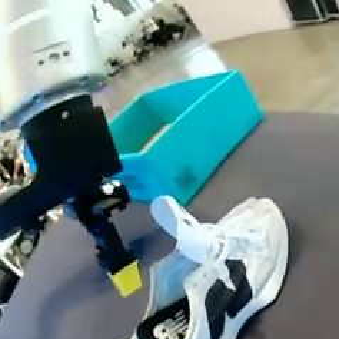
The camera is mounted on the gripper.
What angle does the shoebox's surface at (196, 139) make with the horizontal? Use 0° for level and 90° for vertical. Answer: 90°
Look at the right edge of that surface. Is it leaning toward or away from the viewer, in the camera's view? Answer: away
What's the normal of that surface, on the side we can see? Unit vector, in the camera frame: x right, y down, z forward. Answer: [0.59, 0.03, -0.80]
